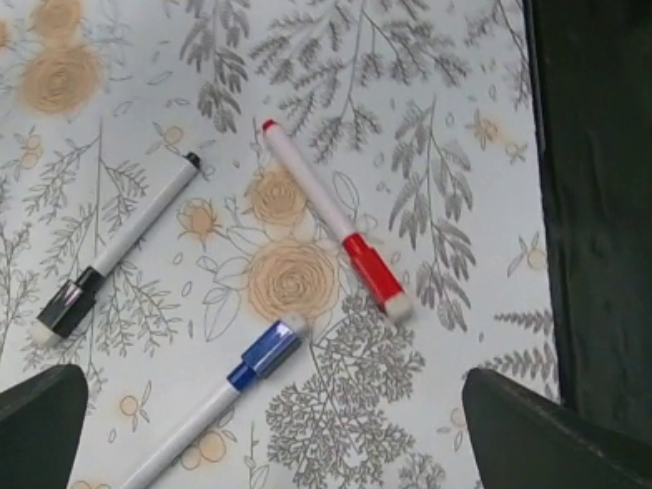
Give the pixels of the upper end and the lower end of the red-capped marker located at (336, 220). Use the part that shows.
(265, 121) and (407, 317)

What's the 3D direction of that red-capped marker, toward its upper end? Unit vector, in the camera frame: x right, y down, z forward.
(-0.51, -0.73, 0.45)

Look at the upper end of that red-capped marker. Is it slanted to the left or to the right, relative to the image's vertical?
To the left

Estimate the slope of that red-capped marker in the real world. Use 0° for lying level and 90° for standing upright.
5 degrees

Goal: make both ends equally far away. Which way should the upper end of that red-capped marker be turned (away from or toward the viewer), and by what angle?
Turn it 29 degrees toward the viewer

